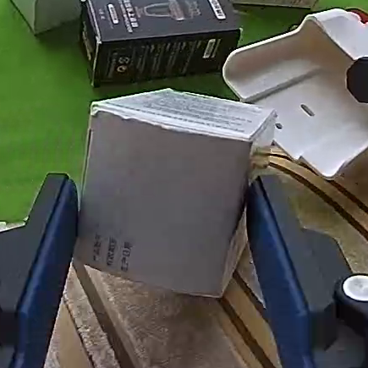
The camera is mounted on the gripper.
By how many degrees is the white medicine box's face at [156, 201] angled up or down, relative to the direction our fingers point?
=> Up by 17°.
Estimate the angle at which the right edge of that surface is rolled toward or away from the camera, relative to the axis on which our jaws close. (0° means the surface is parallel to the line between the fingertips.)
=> Toward the camera by 12°.
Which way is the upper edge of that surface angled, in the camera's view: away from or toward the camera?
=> Toward the camera.
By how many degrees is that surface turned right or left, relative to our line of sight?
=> Left by 12°.
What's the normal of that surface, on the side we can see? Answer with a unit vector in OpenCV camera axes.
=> [-0.15, 0.21, -0.97]
